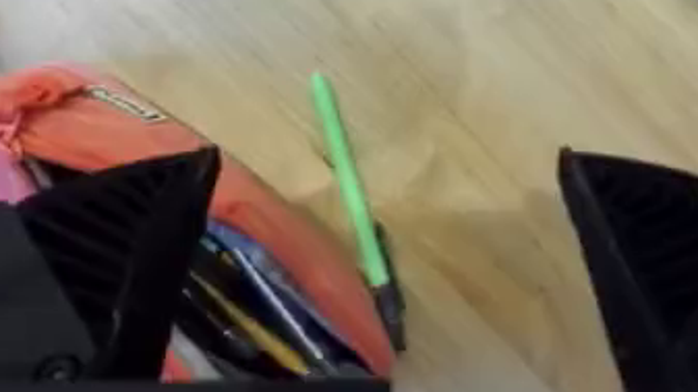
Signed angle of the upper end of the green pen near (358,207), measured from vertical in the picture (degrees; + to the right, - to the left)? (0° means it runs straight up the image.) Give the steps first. Ends: upper (314,73); lower (403,349)
Result: -18
